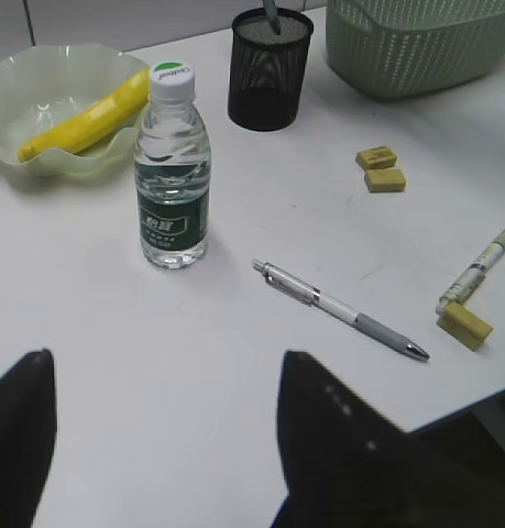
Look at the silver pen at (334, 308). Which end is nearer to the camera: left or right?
right
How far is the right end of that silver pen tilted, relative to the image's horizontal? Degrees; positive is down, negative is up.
28
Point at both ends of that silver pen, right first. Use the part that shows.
(429, 358) and (251, 263)
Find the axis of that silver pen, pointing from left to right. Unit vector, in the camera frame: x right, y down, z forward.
x=0.84, y=0.45, z=-0.31
